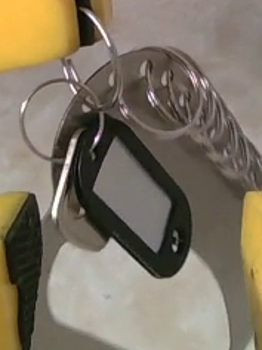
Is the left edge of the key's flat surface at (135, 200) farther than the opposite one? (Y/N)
N
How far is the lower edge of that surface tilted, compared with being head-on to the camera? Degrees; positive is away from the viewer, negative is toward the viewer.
8
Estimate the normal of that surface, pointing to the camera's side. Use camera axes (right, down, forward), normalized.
[0.67, 0.07, -0.74]
